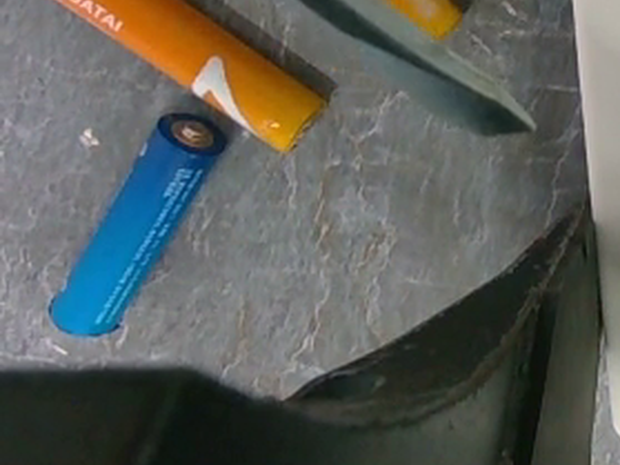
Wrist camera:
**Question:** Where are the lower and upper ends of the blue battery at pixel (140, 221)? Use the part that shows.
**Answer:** (74, 334) and (200, 118)

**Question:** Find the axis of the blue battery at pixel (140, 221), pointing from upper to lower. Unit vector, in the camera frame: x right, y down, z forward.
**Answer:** (-0.41, 0.70, 0.58)

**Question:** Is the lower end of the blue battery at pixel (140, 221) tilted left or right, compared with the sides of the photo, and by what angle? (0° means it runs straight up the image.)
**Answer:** 30° left

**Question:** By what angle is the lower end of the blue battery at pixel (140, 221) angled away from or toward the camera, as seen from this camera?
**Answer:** 39° away from the camera

